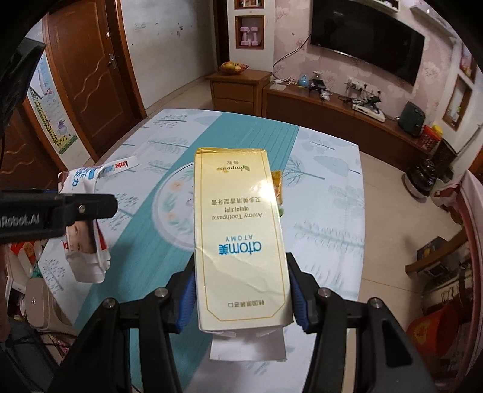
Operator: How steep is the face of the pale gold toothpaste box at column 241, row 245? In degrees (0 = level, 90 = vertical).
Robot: 12 degrees
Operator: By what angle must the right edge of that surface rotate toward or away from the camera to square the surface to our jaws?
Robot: turn it toward the camera by 1 degree
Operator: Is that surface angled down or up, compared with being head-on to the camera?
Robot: up
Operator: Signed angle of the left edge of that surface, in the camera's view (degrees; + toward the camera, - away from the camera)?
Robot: 1
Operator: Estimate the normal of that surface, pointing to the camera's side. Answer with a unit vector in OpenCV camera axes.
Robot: [0.02, -0.43, -0.90]
